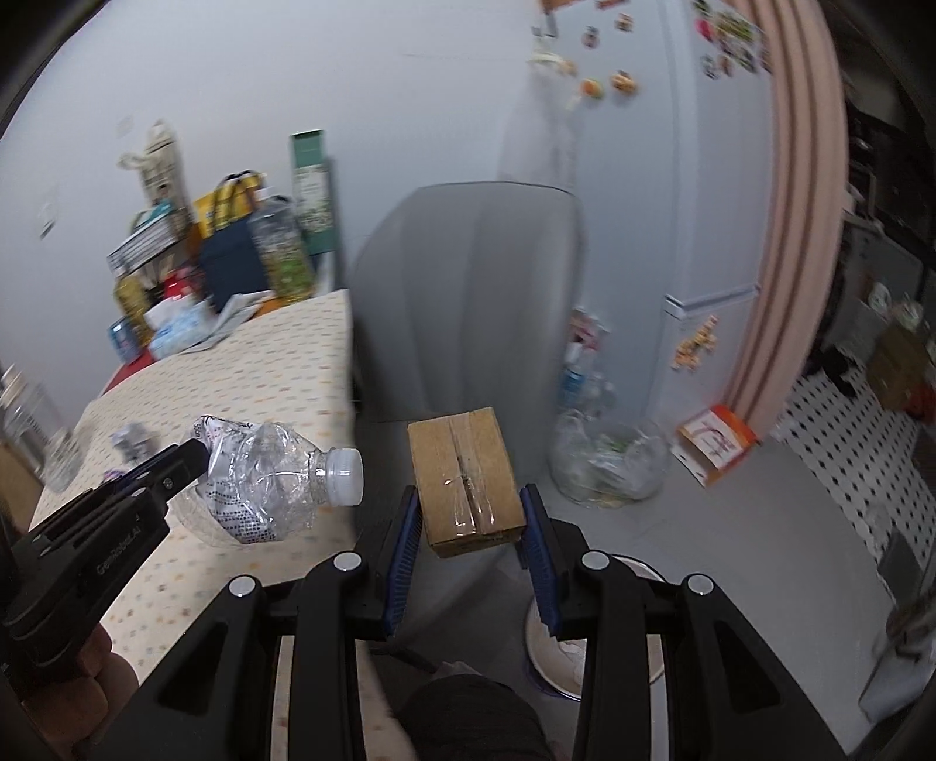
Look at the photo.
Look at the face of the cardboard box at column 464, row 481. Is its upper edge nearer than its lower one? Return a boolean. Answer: False
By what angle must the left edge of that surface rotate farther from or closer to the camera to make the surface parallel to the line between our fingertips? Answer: Turn it 3 deg closer to the camera
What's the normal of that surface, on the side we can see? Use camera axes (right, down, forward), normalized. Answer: [-0.05, -0.60, -0.80]
